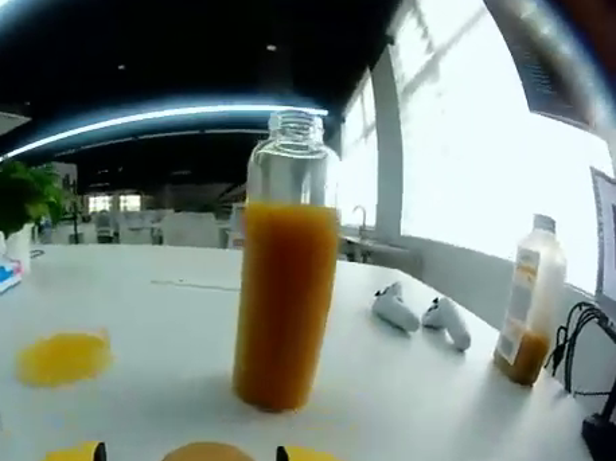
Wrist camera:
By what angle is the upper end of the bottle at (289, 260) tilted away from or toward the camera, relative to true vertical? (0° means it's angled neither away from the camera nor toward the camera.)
1 degree away
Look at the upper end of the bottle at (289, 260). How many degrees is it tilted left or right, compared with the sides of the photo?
3 degrees right
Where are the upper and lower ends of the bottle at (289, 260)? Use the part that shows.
(289, 110) and (271, 410)
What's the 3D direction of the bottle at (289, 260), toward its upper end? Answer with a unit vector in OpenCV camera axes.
(0.06, -1.00, 0.00)
